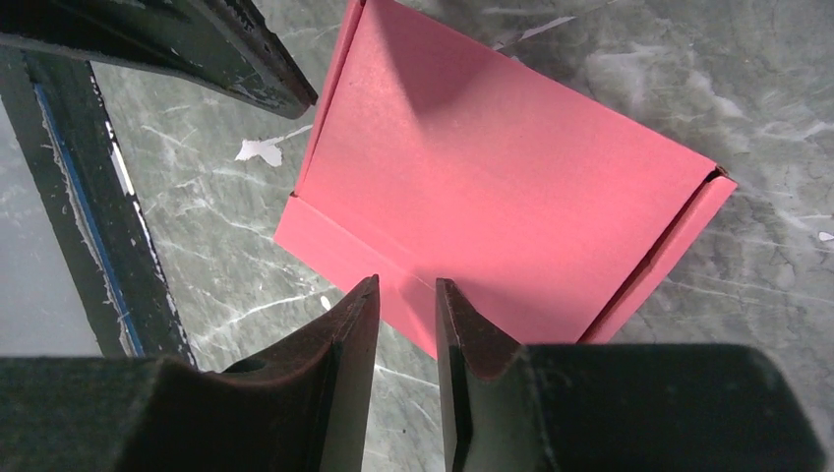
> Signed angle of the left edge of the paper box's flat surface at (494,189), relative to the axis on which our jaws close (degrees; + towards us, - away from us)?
-25
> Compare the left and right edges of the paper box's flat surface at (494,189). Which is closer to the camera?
right
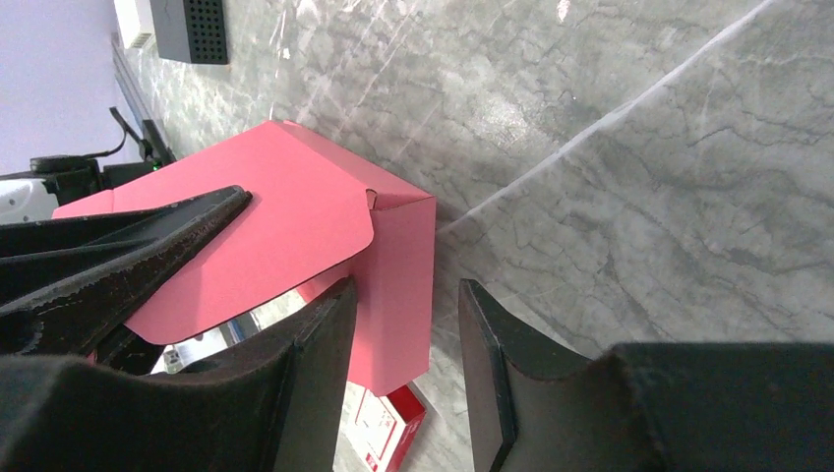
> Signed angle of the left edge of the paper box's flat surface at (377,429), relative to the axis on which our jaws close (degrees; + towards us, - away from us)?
-47
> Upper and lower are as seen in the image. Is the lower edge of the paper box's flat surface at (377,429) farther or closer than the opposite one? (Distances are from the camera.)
farther
